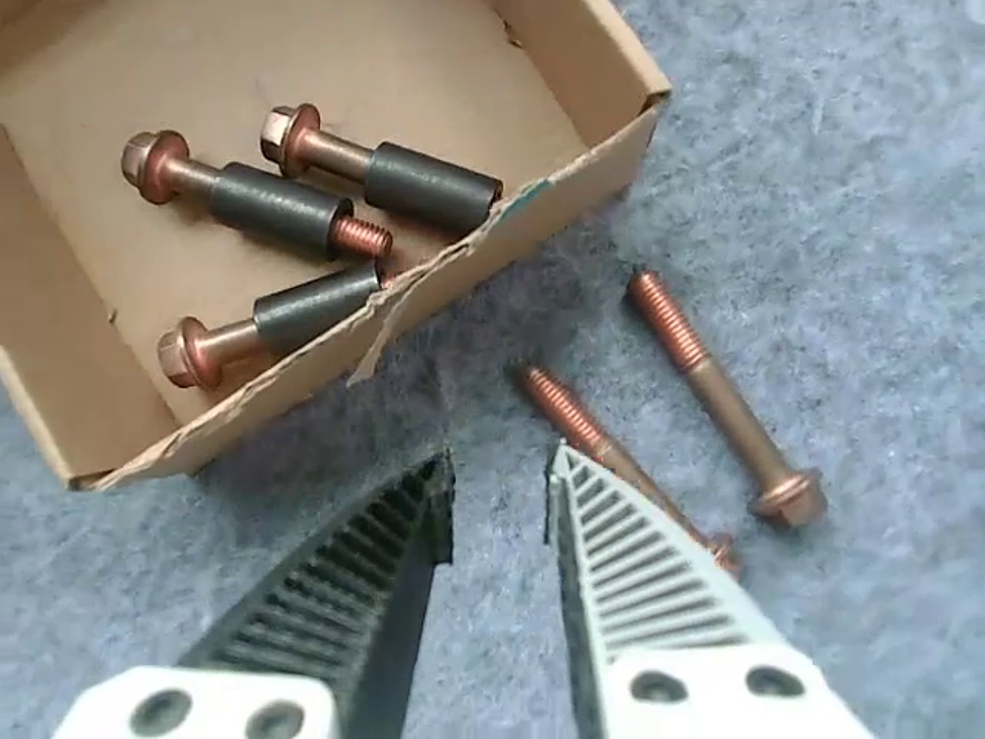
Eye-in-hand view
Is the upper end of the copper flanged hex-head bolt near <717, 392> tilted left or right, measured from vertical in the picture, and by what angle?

35 deg left.

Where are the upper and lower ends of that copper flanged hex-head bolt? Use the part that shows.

<633, 274> and <809, 522>

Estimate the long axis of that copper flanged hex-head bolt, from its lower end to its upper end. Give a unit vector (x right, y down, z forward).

(-0.52, -0.83, 0.22)

